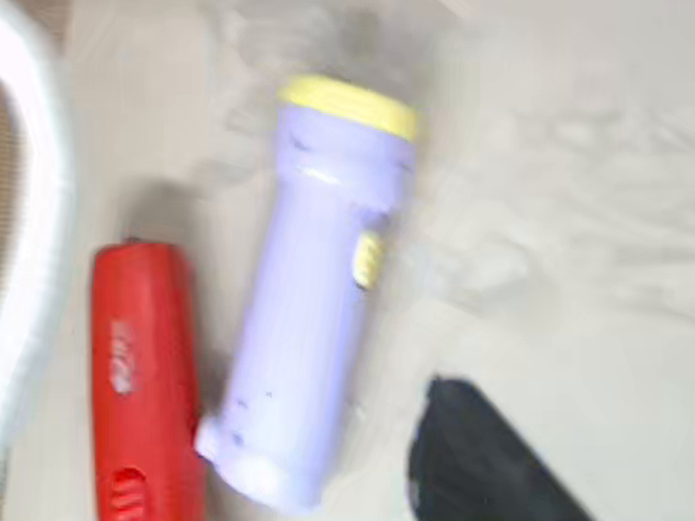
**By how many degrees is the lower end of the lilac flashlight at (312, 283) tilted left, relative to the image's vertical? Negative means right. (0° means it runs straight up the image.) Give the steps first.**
Ends: lower (266, 504); upper (354, 85)
Result: 12

